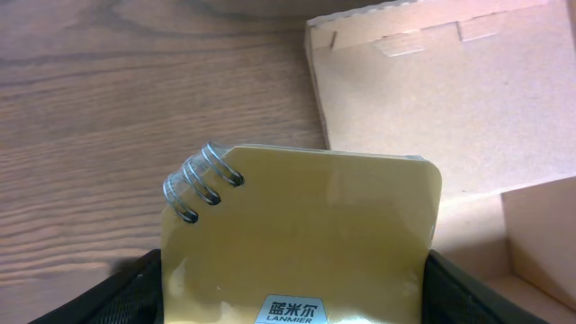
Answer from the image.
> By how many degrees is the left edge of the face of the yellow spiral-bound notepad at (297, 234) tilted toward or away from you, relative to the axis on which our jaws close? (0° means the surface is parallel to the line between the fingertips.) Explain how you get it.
Normal (right, down, forward): x=0.01, y=0.10, z=-0.99
Line between the fingertips: x=1.00, y=0.01, z=-0.01
Result: 1° toward me.
